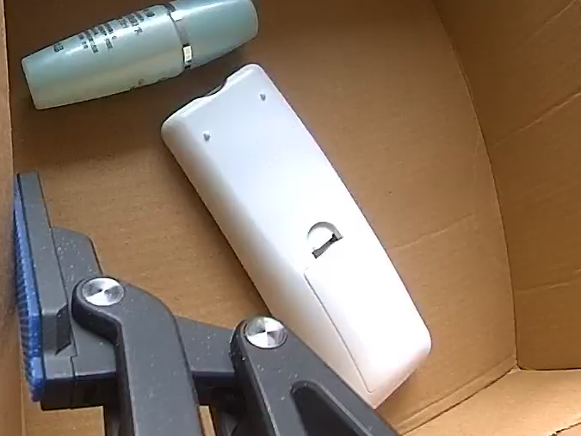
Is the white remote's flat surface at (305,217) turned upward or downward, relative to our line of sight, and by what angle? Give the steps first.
Normal (right, down, forward): (0.36, -0.19, -0.91)
Result: 12 degrees upward
